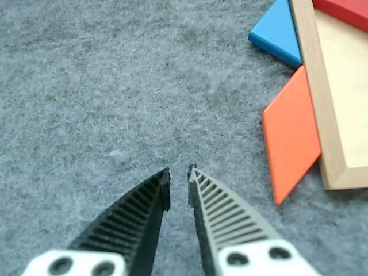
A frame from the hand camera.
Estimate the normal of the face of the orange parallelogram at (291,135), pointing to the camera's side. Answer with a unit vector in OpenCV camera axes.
[-0.17, -0.21, -0.96]

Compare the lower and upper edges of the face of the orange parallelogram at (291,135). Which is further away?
Upper.

